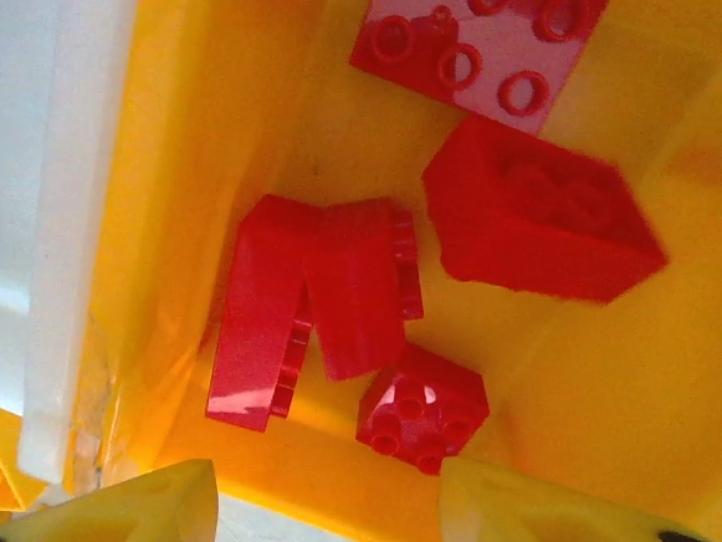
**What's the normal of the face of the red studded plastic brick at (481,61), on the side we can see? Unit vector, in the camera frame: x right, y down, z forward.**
(-0.08, 0.42, -0.90)

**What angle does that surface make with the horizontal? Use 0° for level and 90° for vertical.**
2°

